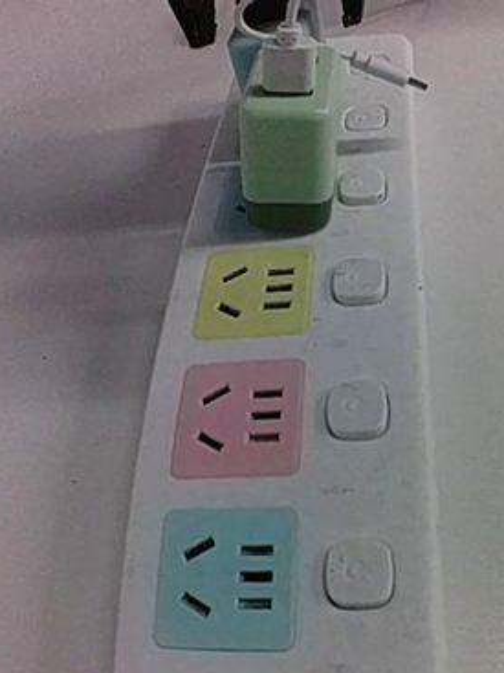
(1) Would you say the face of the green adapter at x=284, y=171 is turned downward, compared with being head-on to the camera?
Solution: yes
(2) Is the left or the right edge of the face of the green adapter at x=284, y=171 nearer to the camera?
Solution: right
